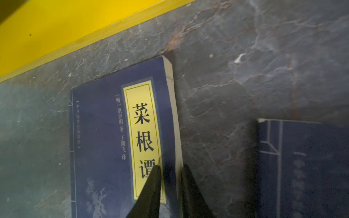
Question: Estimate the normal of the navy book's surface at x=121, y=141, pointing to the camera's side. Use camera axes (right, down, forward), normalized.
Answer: x=-0.37, y=-0.04, z=-0.93

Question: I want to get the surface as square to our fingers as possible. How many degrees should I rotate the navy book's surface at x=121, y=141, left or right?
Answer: turn it 27° right

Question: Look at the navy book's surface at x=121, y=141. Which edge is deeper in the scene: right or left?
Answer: the left edge

